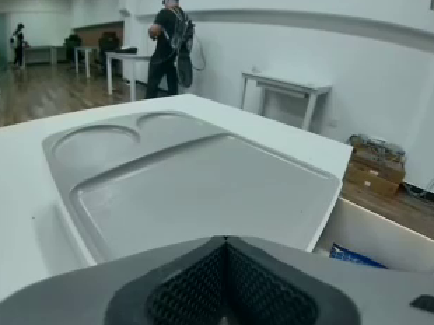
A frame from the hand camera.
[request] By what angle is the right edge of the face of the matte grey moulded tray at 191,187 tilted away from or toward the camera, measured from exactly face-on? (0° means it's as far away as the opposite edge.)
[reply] away from the camera by 4 degrees
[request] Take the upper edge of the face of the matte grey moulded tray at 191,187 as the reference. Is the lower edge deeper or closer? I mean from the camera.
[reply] closer
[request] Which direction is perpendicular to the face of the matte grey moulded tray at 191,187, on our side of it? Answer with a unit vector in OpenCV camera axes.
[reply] (0.11, -0.85, -0.52)
